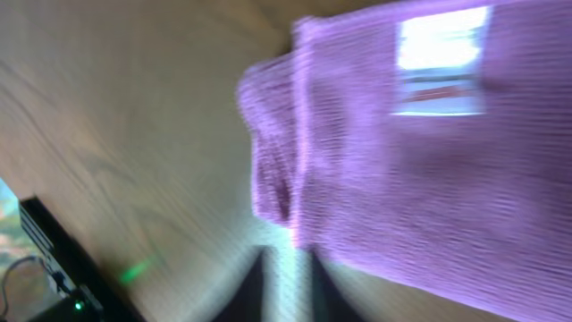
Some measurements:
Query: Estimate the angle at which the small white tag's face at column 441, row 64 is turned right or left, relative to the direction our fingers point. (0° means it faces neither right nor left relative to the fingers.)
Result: 31° left.
